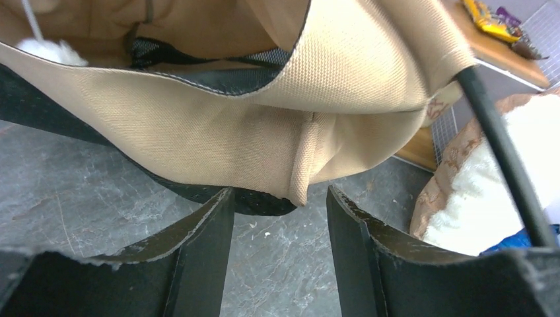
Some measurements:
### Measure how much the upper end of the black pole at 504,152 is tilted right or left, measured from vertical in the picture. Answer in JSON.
{"direction": "left", "degrees": 25}

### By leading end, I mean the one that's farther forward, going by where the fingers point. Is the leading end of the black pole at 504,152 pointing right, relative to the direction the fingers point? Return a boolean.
false

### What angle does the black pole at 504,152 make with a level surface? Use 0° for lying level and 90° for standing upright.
18°

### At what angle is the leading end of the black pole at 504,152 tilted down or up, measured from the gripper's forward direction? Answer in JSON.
{"direction": "up", "degrees": 34}

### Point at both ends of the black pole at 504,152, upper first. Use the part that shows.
466,68 and 548,248

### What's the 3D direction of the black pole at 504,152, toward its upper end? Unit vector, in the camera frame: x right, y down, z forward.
(-0.35, -0.93, 0.10)

